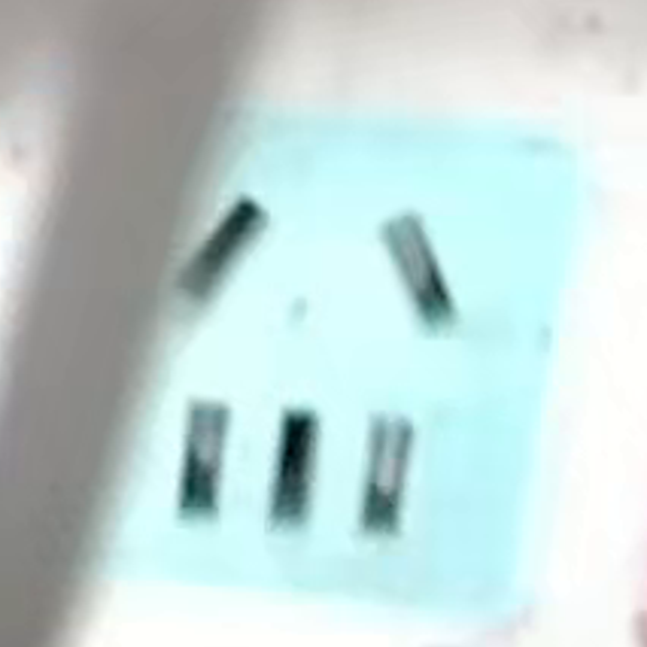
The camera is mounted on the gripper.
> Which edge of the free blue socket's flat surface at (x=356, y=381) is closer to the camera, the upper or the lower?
the upper edge
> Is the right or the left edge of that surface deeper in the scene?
the right edge
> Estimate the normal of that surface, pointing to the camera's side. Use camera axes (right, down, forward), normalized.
(0.21, 0.47, -0.85)
